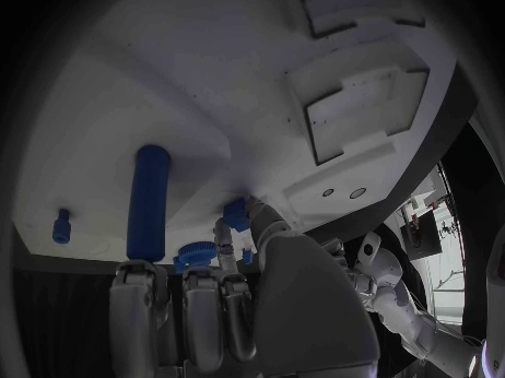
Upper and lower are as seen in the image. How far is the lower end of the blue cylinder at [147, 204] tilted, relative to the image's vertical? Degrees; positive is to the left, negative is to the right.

4

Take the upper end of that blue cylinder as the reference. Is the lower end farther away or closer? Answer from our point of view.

Closer.

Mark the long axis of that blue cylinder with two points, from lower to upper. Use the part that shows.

[146, 261] and [155, 145]

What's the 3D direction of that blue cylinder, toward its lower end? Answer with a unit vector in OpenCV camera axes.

[0.16, 0.85, -0.50]

